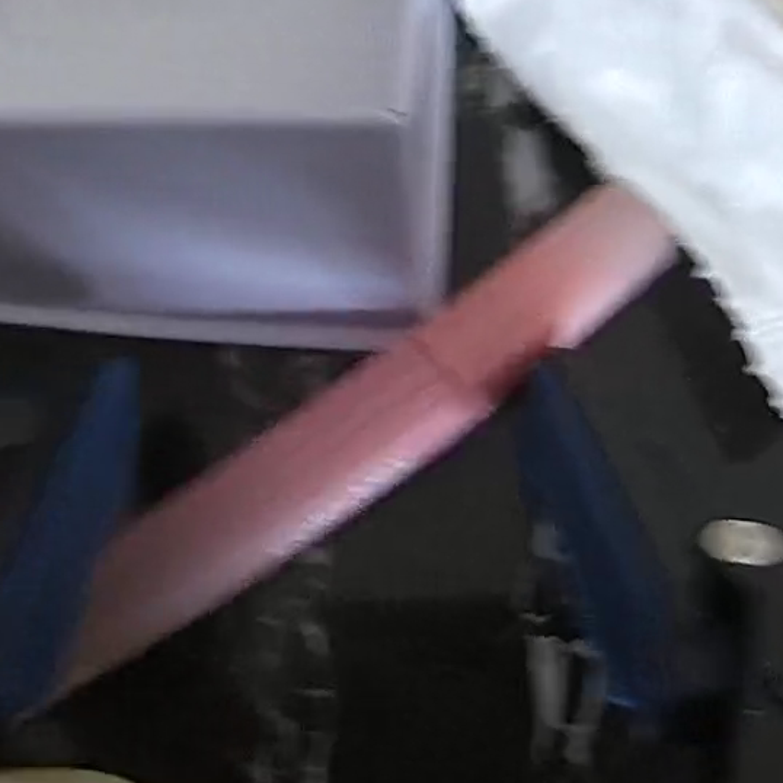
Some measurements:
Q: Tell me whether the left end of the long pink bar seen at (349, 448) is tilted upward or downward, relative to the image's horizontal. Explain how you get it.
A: Ends: left (29, 660); right (652, 208)
Result: down
